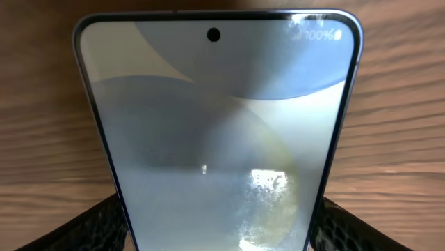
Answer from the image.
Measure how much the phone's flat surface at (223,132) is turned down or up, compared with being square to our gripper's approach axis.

0 degrees

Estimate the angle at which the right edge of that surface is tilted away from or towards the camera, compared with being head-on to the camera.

2 degrees towards

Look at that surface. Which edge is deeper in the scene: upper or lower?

lower

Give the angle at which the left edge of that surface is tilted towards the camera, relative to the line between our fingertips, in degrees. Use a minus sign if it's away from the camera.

-2

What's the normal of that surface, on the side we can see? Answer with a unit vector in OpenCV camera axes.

(-0.03, 0.44, -0.90)

